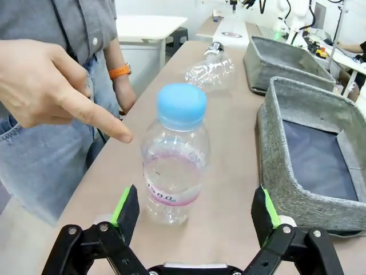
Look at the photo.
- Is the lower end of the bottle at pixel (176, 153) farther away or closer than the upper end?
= farther away
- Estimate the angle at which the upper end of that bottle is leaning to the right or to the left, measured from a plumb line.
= right by 5°
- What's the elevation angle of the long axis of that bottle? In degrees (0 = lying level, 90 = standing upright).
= 83°
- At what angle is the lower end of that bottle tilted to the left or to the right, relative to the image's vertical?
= left by 7°
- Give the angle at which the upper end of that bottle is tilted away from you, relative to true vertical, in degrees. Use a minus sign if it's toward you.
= 6
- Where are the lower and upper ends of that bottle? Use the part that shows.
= (168, 224) and (185, 83)
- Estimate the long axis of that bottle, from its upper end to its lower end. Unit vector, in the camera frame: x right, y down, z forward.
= x=-0.11, y=0.81, z=0.58
